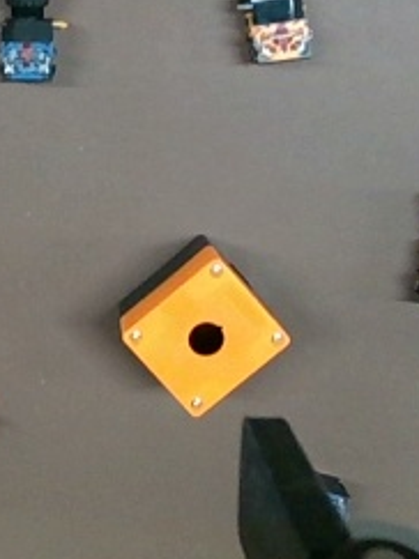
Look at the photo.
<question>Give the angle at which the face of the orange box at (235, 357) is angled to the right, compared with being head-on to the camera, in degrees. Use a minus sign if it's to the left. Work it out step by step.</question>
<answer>Normal (right, down, forward): x=0.14, y=0.28, z=-0.95
Result: 10</answer>
